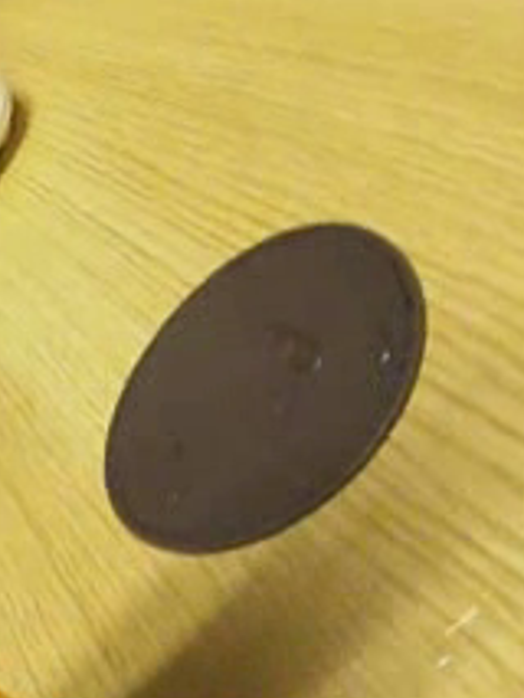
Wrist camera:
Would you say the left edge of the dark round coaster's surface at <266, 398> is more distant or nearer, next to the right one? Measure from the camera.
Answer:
More distant.
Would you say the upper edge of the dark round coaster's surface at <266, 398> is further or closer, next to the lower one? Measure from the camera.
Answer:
Further.
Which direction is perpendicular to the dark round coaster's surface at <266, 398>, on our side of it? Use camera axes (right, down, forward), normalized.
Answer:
(-0.58, -0.49, -0.65)
